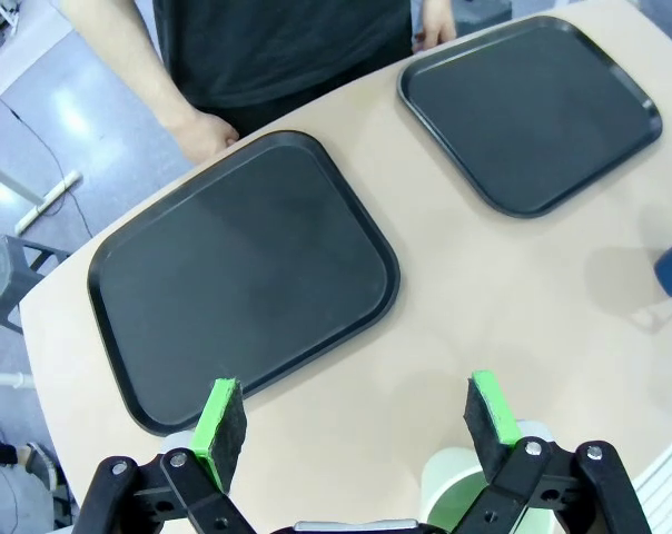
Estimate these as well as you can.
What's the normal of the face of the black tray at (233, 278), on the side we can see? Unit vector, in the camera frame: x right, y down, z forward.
x=-0.14, y=-0.29, z=-0.95

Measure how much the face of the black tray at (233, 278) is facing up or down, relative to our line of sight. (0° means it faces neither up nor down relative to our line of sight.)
16 degrees up

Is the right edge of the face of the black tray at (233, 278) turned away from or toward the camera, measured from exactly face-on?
toward the camera

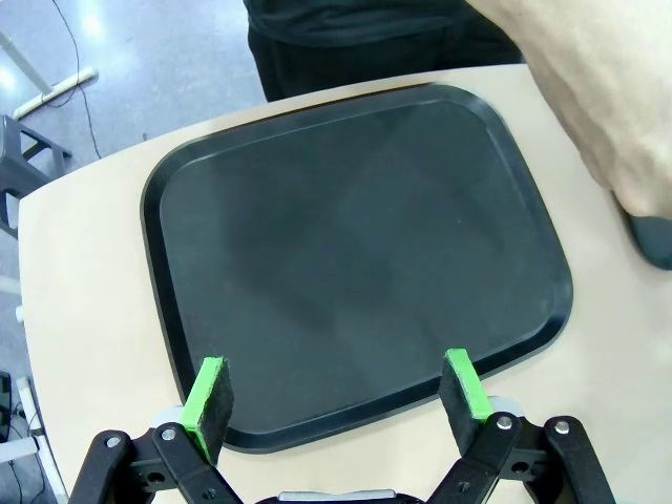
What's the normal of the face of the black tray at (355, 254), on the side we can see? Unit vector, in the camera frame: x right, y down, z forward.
x=0.05, y=-0.24, z=-0.97

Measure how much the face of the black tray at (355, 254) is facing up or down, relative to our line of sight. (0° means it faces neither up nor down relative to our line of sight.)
14 degrees up

